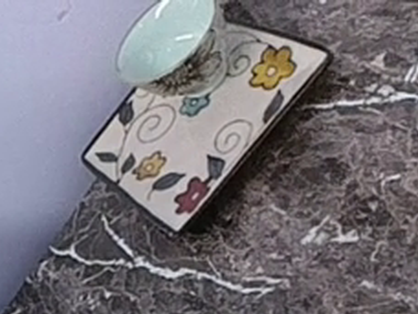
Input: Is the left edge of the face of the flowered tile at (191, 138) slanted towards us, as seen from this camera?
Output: No.
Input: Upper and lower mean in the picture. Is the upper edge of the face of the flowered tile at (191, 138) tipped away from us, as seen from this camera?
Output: Yes.
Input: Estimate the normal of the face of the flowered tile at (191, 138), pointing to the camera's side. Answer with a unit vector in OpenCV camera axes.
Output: x=-0.54, y=-0.61, z=-0.58
